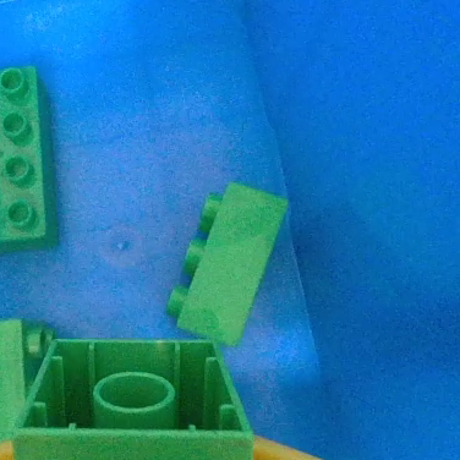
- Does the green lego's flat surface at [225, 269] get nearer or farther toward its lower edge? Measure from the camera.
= nearer
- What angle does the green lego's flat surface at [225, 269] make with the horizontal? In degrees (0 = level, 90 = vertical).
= 4 degrees
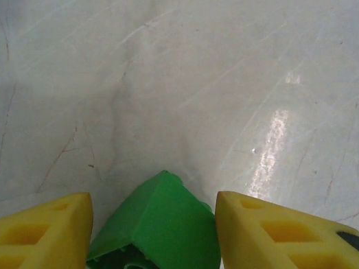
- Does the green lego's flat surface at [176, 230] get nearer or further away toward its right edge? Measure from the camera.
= further away
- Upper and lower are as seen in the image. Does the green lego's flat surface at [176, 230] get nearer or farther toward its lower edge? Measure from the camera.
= nearer
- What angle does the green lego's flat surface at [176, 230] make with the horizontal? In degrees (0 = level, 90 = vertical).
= 43 degrees
